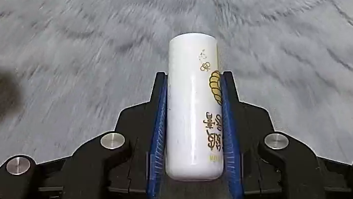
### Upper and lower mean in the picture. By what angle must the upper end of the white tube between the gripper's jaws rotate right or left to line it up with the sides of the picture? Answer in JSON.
{"turn": "none", "degrees": 0}

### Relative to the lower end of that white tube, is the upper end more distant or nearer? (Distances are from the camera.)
More distant.

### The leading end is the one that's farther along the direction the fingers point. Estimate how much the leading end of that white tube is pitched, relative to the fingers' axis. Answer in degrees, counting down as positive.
-40

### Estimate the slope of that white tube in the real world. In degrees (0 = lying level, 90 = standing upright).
7 deg.

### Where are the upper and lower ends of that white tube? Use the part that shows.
(194,33) and (194,180)

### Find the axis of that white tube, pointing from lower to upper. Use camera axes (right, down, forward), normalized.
(0.03, -0.95, 0.31)

